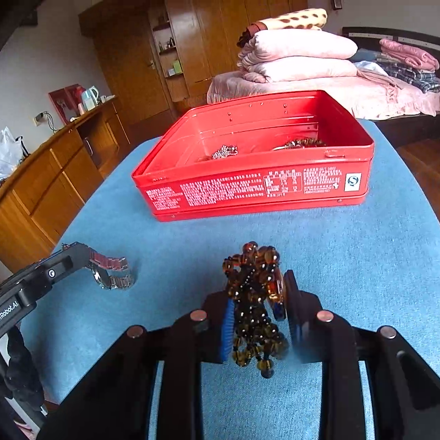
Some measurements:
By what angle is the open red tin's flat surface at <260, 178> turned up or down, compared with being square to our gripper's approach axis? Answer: down by 33°
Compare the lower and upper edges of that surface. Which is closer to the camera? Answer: upper
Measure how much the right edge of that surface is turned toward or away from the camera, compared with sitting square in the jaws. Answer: toward by 2°
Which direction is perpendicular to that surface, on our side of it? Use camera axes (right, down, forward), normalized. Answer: x=-0.16, y=0.73, z=-0.67
